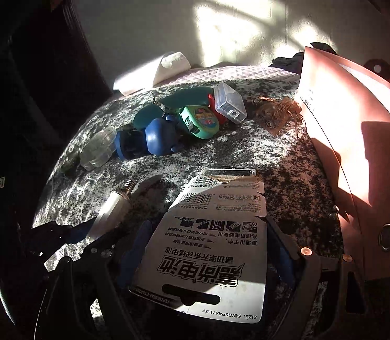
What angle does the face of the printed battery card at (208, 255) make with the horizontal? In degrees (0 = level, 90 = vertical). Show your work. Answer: Normal (right, down, forward): (-0.13, -0.88, -0.47)
Up: (-0.20, -0.57, -0.79)
Result: 26 degrees
